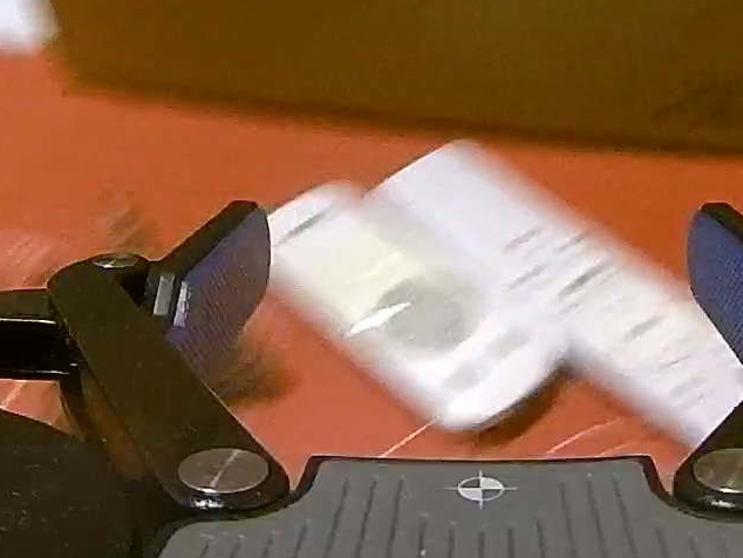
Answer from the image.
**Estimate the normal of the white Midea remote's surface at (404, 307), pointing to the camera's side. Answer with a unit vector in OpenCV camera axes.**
[-0.20, -0.64, -0.74]

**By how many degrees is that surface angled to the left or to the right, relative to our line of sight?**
13 degrees left.

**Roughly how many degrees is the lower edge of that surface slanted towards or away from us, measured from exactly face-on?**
39 degrees towards.

